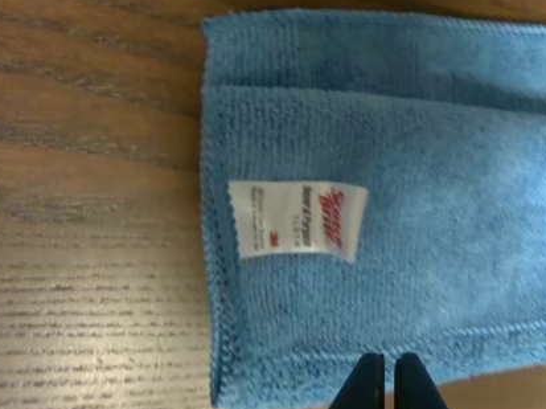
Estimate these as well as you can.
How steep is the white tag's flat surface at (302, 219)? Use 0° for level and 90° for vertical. 6°.
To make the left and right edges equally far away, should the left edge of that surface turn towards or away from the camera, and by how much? Turn it away from the camera by 4°.
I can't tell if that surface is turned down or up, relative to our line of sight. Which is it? Down.
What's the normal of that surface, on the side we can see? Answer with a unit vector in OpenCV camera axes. x=0.01, y=0.20, z=-0.98
